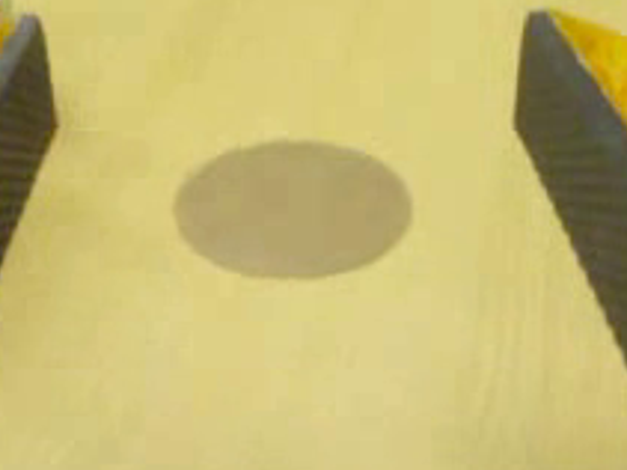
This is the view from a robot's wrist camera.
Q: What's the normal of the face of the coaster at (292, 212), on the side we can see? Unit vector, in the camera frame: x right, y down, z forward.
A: [-0.03, -0.63, -0.78]
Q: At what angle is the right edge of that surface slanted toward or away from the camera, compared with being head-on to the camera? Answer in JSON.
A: {"direction": "toward", "degrees": 3}
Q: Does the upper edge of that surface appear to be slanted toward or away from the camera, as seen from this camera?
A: Away.
